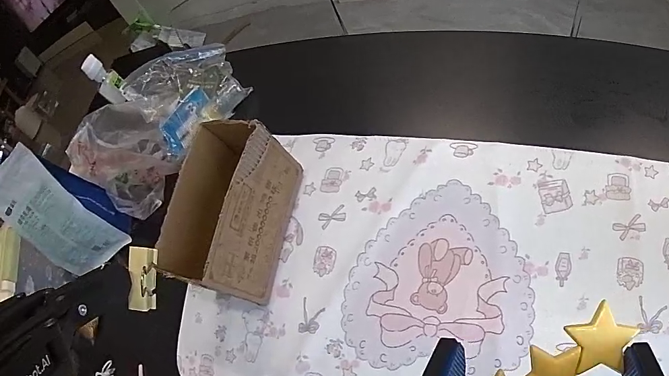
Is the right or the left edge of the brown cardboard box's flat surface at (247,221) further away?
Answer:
right
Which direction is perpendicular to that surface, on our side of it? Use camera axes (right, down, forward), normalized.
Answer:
x=0.86, y=0.08, z=-0.51
